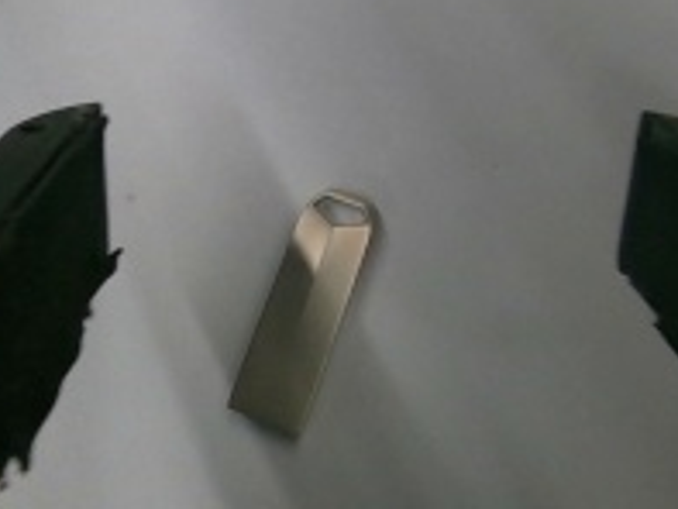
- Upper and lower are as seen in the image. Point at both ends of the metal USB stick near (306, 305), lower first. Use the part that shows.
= (262, 427) and (347, 192)
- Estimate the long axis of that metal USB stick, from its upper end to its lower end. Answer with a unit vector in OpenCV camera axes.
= (-0.34, 0.92, -0.20)
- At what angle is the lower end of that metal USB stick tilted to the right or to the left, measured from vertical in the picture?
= 20° left
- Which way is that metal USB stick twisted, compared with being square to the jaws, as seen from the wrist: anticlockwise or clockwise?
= Clockwise
